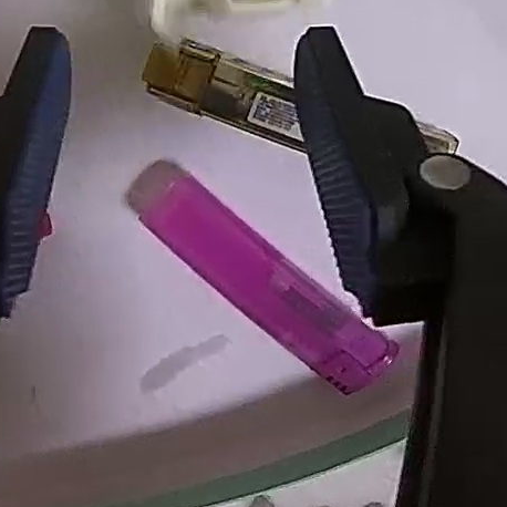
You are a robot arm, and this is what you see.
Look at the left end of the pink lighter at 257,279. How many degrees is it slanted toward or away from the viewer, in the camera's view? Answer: toward the viewer by 4 degrees
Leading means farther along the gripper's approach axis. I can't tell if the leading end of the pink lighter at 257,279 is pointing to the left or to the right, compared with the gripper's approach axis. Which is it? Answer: to the left
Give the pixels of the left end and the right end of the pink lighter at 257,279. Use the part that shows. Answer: 141,171 and 378,378
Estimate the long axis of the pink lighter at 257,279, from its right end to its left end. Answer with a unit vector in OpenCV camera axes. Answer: (-0.73, -0.68, -0.03)
